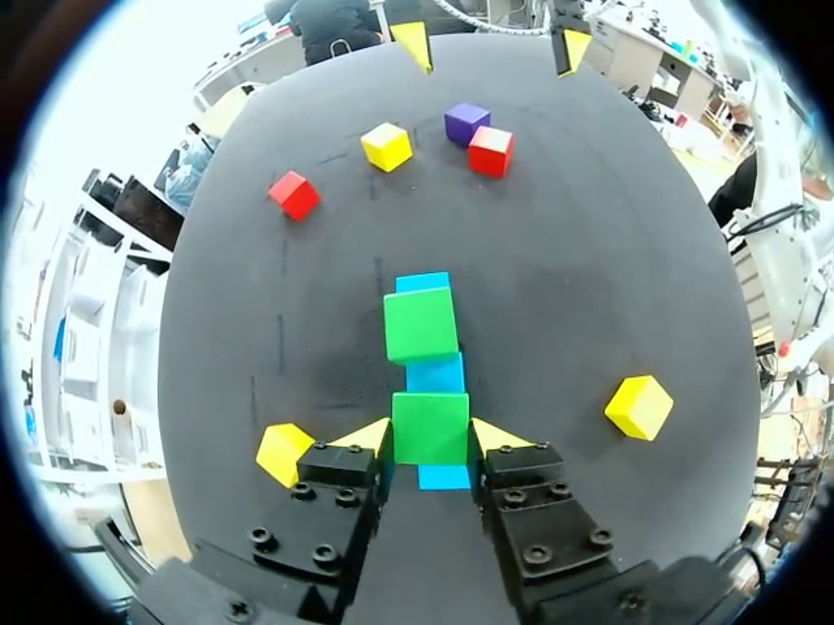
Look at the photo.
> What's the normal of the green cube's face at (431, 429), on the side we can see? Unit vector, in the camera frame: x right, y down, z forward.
(-0.12, -0.25, -0.96)
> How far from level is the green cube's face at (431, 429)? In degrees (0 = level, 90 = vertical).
3 deg
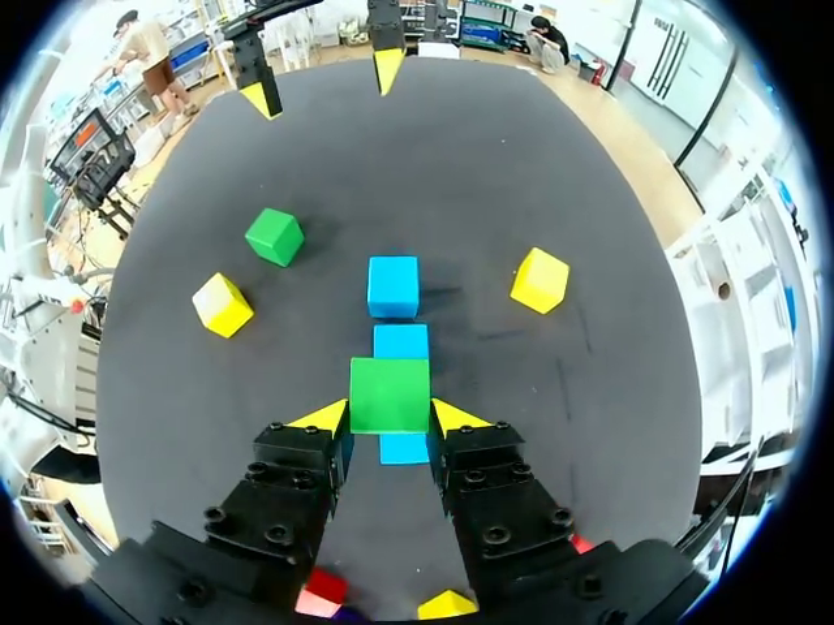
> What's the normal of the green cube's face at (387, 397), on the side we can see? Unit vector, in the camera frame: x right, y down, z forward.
(0.06, -0.38, -0.92)
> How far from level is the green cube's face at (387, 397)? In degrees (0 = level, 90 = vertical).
3 deg
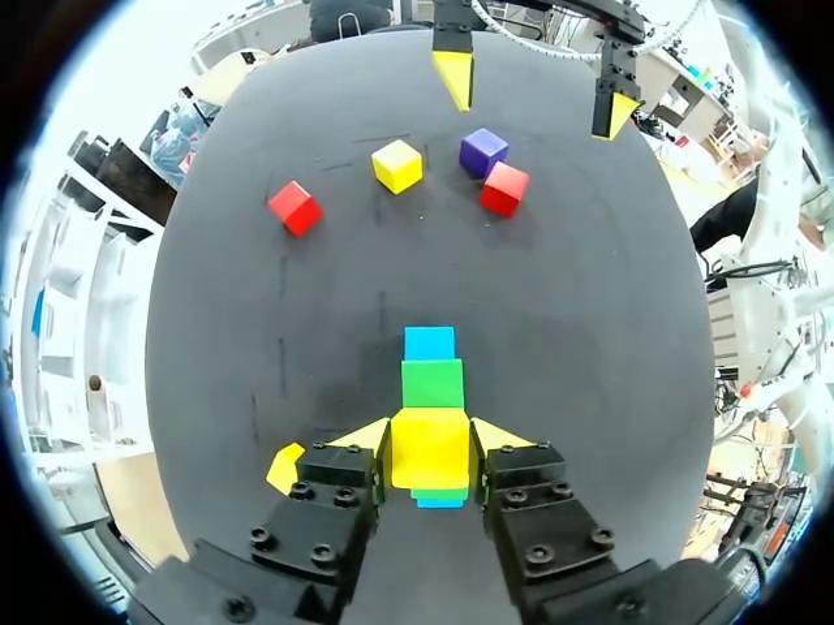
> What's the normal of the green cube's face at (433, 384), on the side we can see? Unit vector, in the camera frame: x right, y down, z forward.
(-0.03, -0.20, -0.98)
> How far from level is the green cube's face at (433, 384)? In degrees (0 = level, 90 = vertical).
0 deg
